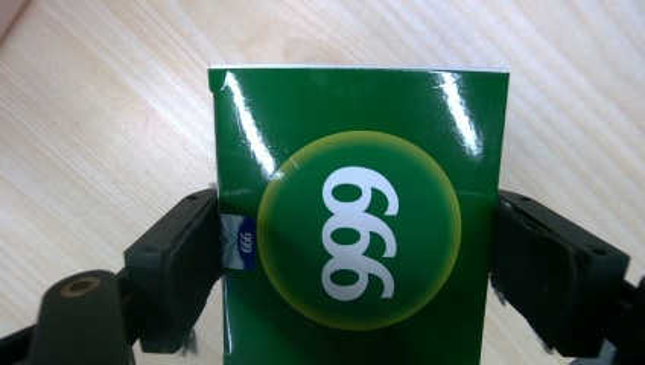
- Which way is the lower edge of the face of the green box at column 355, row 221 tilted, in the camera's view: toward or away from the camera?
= Away
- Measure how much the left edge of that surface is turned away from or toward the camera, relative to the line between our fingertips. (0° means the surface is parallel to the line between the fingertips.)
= 1° away
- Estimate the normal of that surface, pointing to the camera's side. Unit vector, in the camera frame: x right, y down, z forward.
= [-0.02, 0.17, -0.99]
